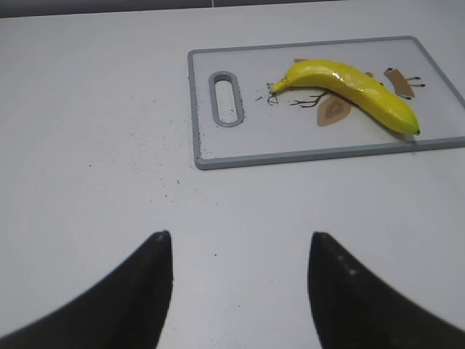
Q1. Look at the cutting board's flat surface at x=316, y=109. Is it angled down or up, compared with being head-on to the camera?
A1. up

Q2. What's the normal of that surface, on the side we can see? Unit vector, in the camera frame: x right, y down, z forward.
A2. [-0.03, -0.60, -0.80]

